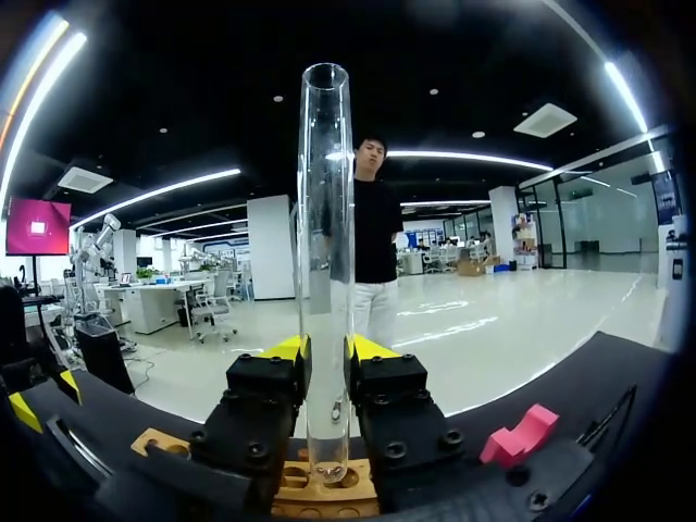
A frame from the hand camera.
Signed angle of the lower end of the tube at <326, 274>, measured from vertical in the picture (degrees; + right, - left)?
1

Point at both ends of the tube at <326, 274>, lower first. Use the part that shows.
<332, 482> and <325, 63>

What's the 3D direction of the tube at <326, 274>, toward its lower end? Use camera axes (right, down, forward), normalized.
(0.01, 1.00, 0.05)

